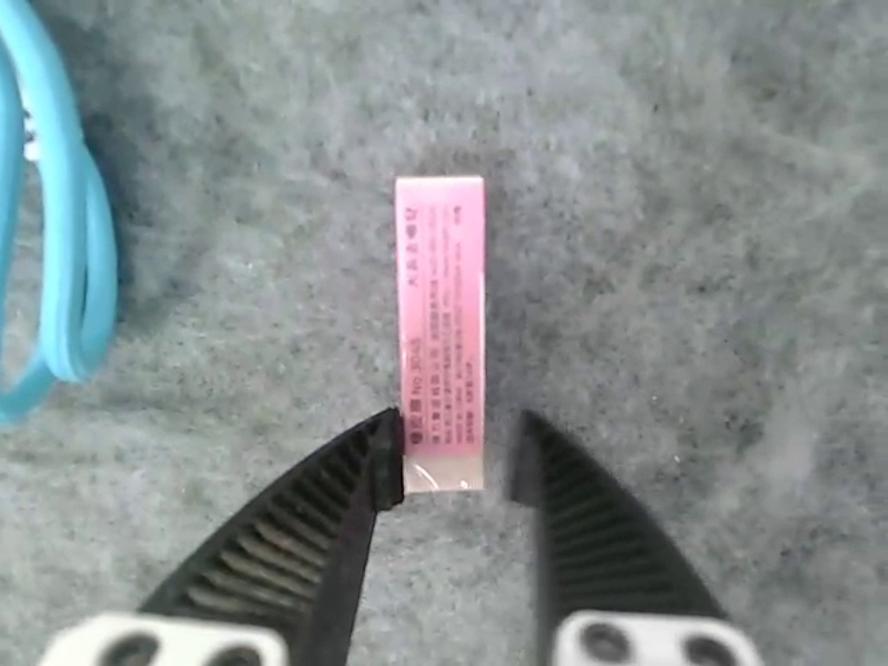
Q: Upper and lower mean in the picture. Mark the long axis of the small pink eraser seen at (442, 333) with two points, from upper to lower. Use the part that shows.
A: (441, 177) and (442, 489)
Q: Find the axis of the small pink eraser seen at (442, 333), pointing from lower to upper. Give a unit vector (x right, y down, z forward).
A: [0.00, -0.97, -0.24]
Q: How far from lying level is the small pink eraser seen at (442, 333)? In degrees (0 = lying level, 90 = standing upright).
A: 4 degrees.
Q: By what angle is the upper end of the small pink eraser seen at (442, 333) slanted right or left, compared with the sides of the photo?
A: 0 degrees.
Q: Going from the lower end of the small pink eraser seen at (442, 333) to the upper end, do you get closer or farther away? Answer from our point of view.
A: Closer.
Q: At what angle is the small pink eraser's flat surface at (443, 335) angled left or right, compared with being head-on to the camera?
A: 4 degrees left.
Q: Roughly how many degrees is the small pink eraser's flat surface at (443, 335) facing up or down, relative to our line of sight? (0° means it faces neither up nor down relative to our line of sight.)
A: 14 degrees down.
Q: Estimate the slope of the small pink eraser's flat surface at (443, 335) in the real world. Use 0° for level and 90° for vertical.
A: 4 degrees.
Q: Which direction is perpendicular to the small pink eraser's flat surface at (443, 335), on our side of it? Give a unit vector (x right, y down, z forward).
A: [-0.06, 0.23, -0.97]
